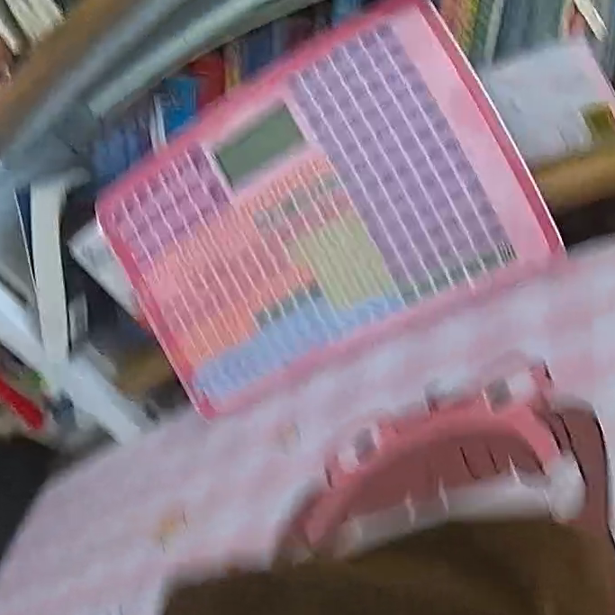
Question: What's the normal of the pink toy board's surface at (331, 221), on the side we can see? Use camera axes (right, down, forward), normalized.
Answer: (-0.43, 0.16, -0.89)

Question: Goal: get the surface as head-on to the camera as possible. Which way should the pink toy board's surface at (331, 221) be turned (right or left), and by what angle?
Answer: turn it right by 24°

